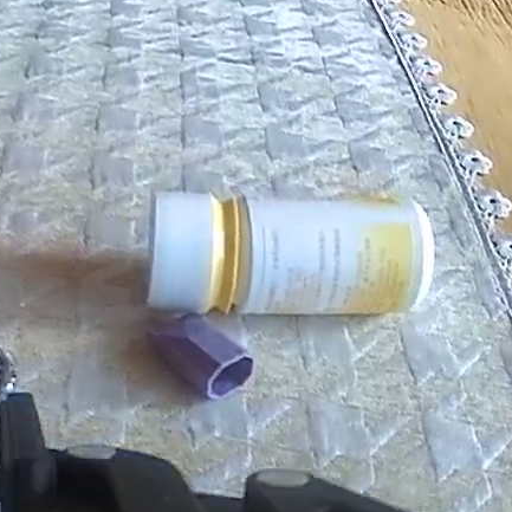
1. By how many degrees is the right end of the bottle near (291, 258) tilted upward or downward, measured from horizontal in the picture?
1 degree down
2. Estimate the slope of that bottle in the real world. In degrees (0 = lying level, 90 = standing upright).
1 degree
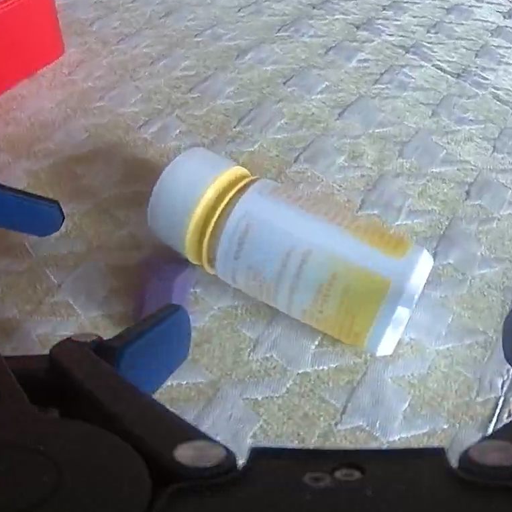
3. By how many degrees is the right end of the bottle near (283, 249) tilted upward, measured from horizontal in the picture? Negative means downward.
-26
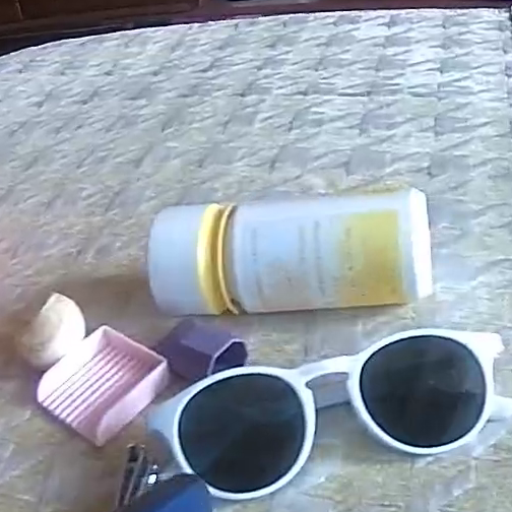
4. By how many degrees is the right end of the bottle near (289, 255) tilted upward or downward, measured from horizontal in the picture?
2 degrees up
